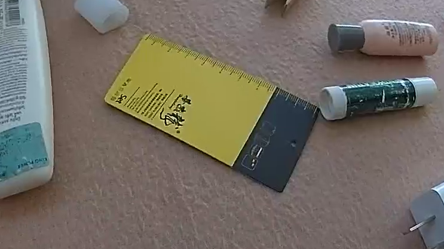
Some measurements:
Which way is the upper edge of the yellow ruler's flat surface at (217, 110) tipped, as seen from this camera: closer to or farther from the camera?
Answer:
Farther from the camera
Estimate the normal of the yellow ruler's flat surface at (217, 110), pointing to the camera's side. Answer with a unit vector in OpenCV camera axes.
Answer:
(0.10, -0.52, -0.85)
